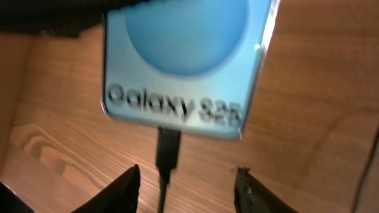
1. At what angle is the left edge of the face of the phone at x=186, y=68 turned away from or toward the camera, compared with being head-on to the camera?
7 degrees away from the camera.
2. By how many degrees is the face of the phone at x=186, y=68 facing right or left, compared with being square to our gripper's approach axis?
6 degrees left.
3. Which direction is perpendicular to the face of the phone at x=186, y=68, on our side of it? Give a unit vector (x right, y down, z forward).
(-0.11, 0.19, -0.98)
